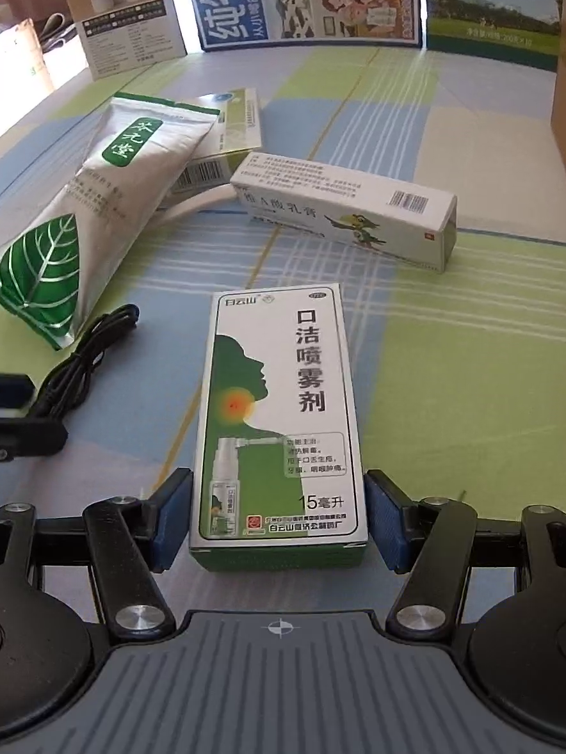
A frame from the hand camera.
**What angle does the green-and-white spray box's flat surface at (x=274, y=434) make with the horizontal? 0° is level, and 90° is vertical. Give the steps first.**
Normal (right, down, forward): [-0.11, -0.60, -0.79]
Up: [-0.13, -0.55, -0.82]
Result: 3 degrees

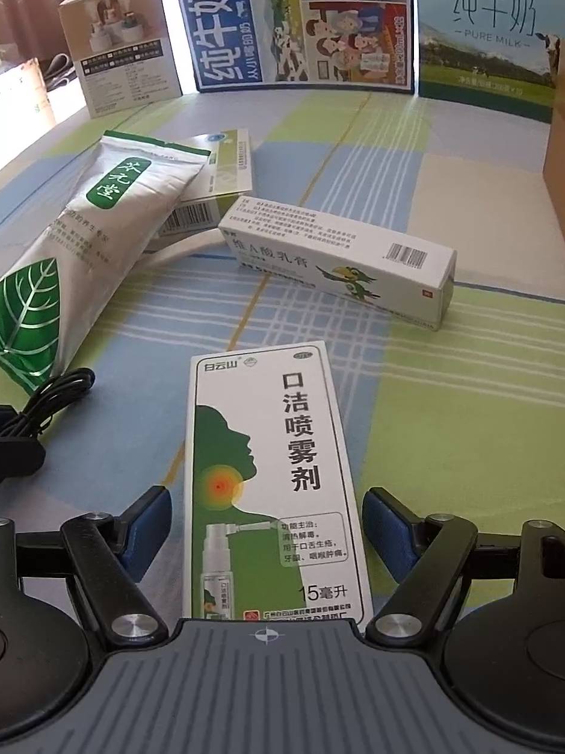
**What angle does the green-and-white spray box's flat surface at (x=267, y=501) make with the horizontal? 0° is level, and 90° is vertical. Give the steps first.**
Normal (right, down, forward): [-0.03, -0.74, -0.67]
Up: [-0.09, -0.60, -0.79]
Result: 12 degrees

